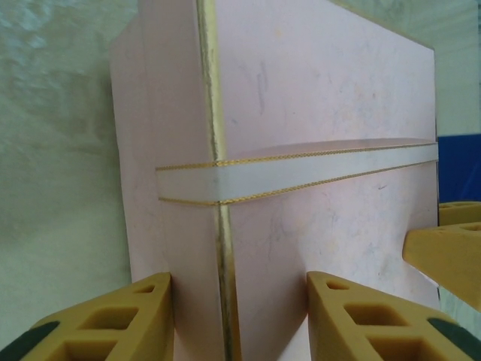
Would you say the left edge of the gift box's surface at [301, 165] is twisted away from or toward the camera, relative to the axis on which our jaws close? Toward the camera
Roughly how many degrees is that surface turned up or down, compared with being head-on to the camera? 0 deg
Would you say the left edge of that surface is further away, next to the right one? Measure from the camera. Nope
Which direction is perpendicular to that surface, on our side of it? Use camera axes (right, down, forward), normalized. [0.66, 0.04, -0.75]
